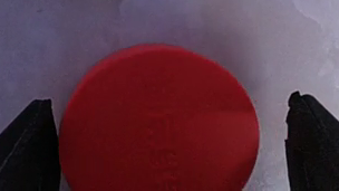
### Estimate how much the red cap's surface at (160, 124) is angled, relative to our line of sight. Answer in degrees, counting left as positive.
-4

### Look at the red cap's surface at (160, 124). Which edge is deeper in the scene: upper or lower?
the lower edge

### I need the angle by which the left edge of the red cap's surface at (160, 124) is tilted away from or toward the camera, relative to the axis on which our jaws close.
toward the camera by 6°

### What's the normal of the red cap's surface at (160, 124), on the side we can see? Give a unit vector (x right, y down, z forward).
x=0.10, y=0.19, z=-0.98

